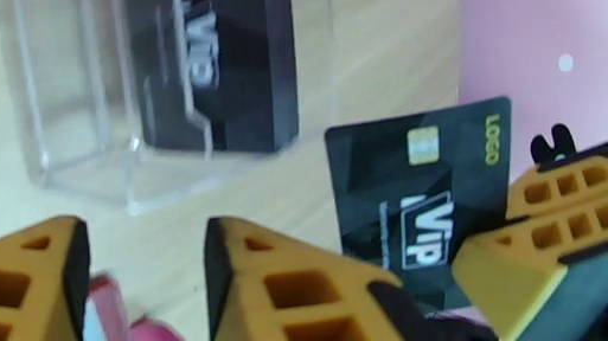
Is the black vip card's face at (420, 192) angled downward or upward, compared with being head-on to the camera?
Down

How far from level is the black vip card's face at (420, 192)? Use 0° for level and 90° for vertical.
68 degrees

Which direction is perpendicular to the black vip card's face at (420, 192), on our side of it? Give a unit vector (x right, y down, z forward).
x=-0.24, y=0.52, z=-0.82

